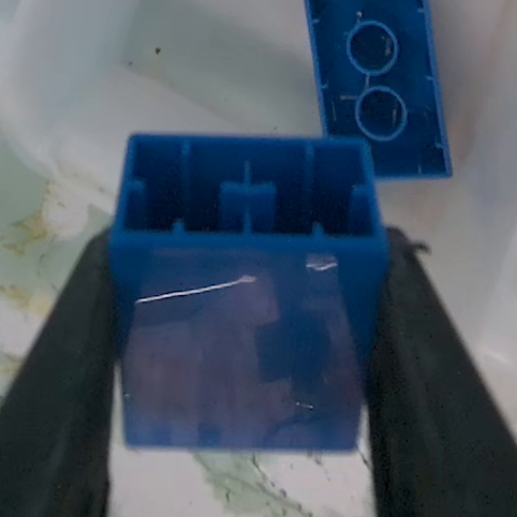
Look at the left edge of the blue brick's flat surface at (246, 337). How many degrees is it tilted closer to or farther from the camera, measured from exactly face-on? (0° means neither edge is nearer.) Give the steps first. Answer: Normal (right, down, forward): [-0.01, 0.70, -0.72]
Result: 2° farther
